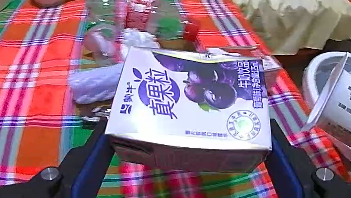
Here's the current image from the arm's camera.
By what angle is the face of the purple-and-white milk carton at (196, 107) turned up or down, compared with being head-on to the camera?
up by 29 deg
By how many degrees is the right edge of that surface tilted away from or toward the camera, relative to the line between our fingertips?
away by 2 deg
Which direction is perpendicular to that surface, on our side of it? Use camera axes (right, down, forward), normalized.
(0.02, -0.51, -0.86)
